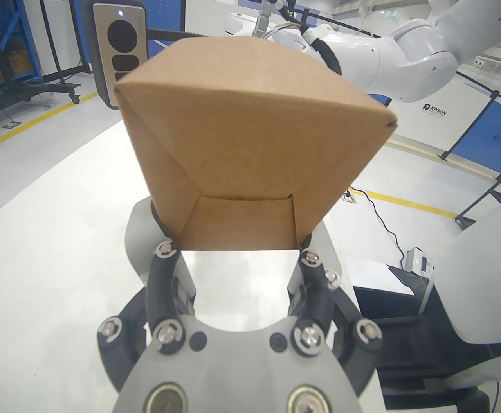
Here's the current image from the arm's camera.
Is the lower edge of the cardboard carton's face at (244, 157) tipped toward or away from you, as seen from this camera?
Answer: away
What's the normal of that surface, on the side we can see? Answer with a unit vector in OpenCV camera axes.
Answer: (0.05, 0.75, -0.66)
